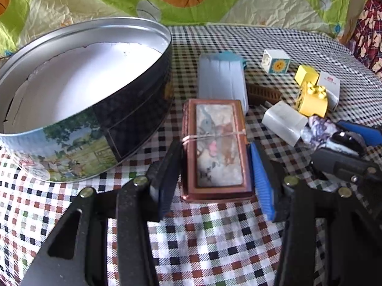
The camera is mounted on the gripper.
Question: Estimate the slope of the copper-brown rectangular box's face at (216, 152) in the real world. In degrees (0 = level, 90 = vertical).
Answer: 13°

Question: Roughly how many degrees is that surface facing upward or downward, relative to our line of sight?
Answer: upward by 22°

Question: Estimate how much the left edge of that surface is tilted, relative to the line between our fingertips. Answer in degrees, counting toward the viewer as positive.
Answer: 7

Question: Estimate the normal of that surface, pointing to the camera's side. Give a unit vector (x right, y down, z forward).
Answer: [0.02, -0.41, -0.91]

